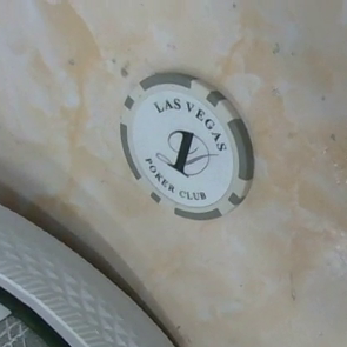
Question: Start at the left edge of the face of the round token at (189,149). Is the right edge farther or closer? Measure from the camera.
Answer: Closer.

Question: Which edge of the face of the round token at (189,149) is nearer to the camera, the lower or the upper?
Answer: Upper.

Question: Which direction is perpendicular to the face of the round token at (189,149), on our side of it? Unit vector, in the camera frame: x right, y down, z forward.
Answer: [-0.63, 0.23, -0.74]

